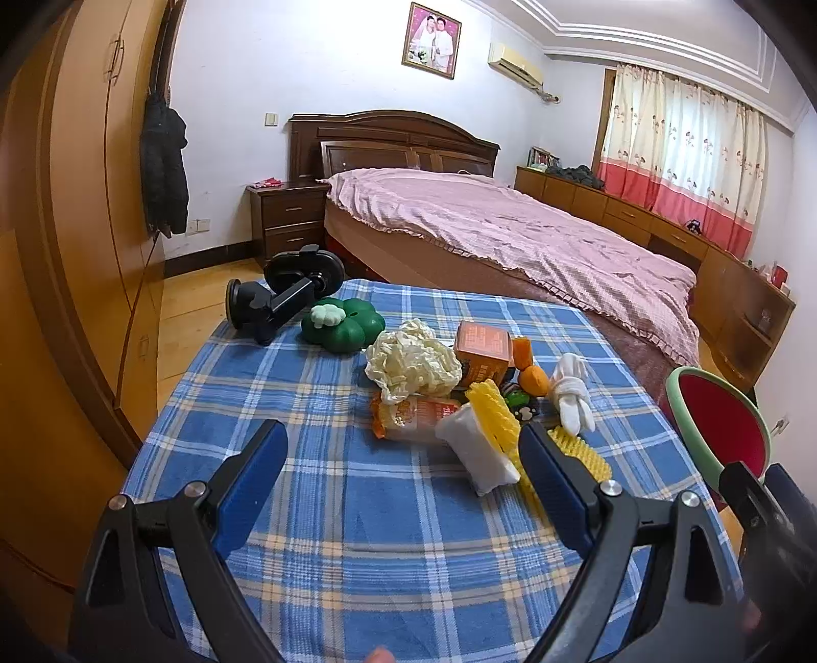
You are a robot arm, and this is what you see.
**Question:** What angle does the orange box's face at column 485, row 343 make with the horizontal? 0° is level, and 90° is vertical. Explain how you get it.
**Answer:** Normal (right, down, forward): (0.10, -0.72, -0.68)
Up: (0.11, -0.83, -0.54)
Result: 10 degrees

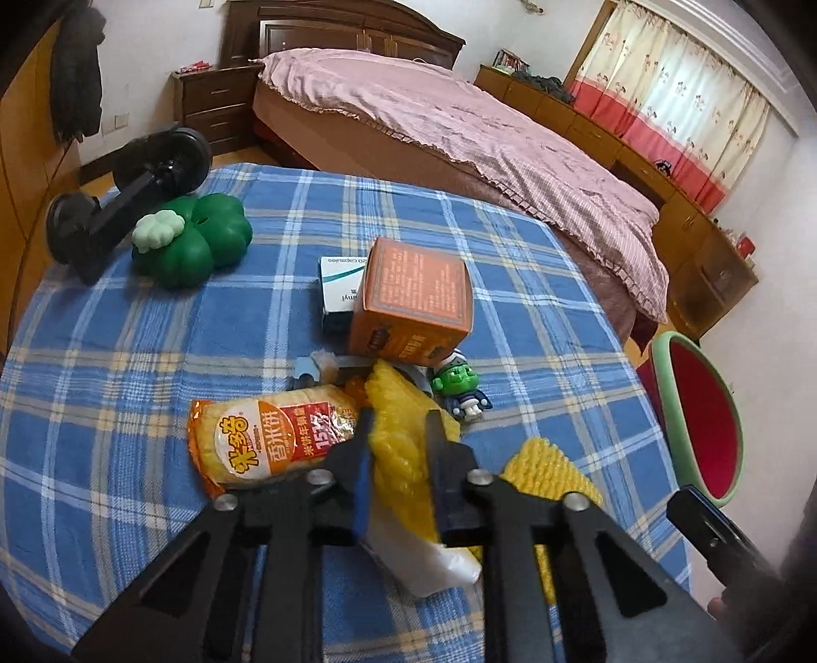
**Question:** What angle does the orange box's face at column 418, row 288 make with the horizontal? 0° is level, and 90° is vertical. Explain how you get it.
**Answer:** Normal (right, down, forward): (0.30, -0.44, -0.85)
Up: (0.28, -0.59, -0.76)
Result: 10 degrees

